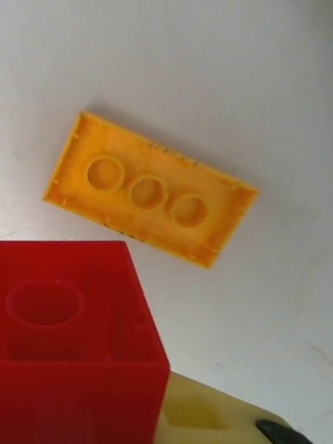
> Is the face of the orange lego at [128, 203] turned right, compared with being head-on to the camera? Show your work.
Normal (right, down, forward): [0.32, 0.16, -0.93]
Result: Yes.
